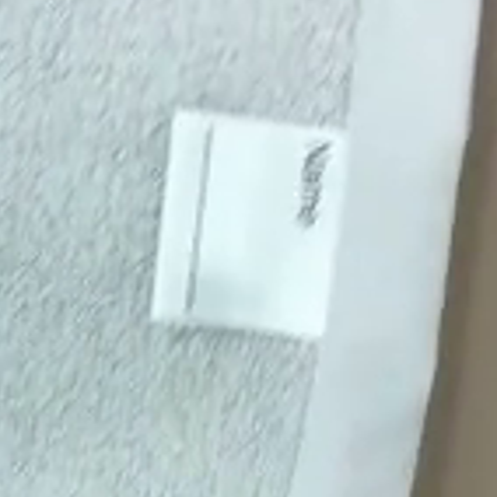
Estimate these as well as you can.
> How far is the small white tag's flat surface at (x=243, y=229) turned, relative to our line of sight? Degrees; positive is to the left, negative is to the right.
12
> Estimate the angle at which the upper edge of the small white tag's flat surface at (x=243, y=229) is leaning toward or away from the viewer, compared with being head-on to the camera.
4° toward
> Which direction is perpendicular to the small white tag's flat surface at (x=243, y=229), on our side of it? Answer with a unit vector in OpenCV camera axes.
(-0.20, 0.09, -0.98)
